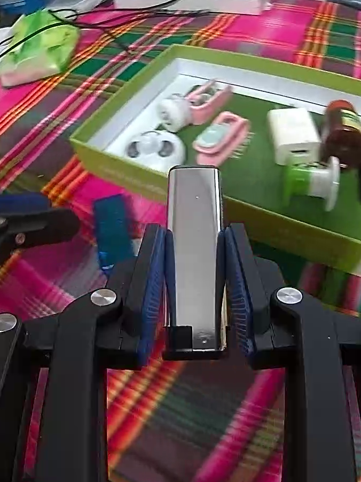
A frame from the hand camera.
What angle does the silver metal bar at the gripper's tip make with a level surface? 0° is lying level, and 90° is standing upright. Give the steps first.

Ends: upper column 194, row 166; lower column 197, row 359
Axis, lower to upper (right, down, forward): (0.01, -0.93, 0.37)
Up: (-0.15, -0.50, -0.86)
Result: 8 degrees

